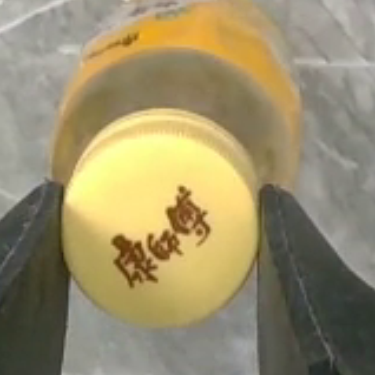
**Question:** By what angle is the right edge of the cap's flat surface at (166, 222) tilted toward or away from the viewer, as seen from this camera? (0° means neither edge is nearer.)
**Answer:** toward by 5°

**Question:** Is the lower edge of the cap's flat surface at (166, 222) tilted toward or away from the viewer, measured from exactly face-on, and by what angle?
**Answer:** away by 9°

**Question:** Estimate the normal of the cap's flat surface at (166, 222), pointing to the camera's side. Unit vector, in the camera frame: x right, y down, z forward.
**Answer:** [-0.07, 0.12, -0.99]

